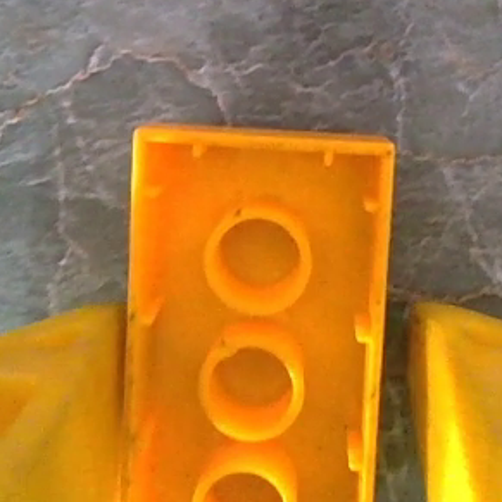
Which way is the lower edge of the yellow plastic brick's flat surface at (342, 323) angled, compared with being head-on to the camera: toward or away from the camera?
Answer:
Away from the camera
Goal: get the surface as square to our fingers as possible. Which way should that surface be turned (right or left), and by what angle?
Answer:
Turn it right by 4°
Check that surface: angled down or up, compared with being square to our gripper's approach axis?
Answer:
Up
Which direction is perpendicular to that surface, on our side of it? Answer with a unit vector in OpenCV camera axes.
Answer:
(-0.09, 0.26, -0.96)
